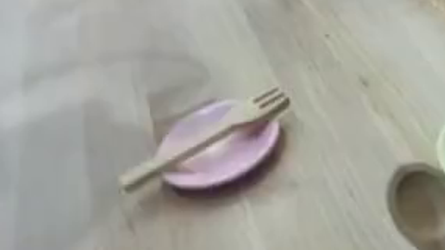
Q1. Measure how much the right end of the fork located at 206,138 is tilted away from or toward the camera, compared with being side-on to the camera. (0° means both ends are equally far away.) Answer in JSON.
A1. {"direction": "away", "degrees": 4}

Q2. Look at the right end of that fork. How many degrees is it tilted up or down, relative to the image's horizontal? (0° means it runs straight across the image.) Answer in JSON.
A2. {"direction": "up", "degrees": 31}

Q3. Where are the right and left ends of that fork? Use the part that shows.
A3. 284,92 and 122,187

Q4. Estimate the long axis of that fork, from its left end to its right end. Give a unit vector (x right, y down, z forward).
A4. x=0.83, y=-0.55, z=0.09

